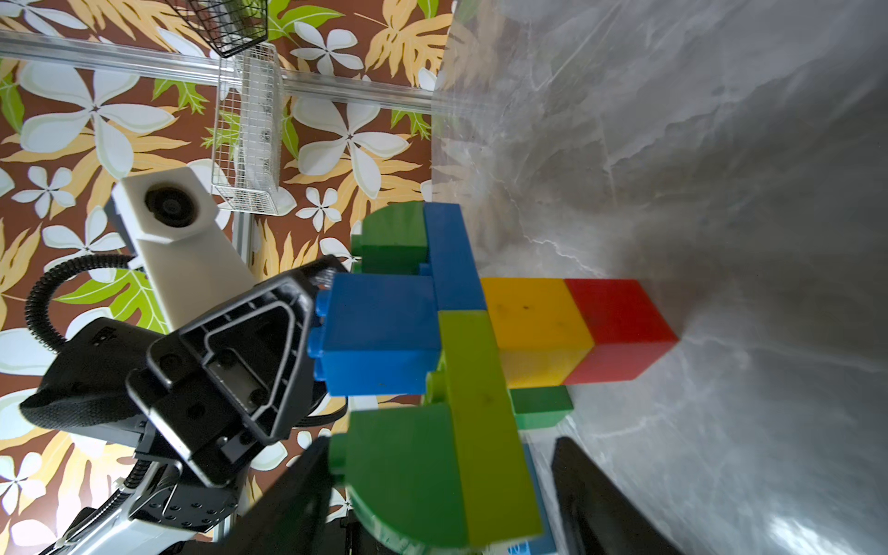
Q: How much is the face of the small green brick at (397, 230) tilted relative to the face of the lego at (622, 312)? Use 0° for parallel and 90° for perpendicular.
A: 1°
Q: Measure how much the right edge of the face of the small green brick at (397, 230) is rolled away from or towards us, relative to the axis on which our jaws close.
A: 6° away
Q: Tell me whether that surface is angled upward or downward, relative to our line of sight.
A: Up
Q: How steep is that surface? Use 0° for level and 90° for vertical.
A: 87°
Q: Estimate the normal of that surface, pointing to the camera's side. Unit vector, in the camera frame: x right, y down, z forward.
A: [0.11, -0.67, -0.73]
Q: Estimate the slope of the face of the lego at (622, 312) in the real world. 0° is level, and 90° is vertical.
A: 88°
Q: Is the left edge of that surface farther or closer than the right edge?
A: Closer
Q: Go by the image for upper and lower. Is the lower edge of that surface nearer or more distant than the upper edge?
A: Nearer
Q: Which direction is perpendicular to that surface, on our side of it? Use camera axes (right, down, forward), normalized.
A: [0.13, -0.68, -0.72]
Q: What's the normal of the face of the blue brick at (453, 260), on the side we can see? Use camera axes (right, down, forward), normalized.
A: [0.11, -0.69, -0.71]
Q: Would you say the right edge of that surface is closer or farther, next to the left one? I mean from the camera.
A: Farther
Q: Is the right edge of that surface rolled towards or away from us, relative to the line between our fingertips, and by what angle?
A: 6° away
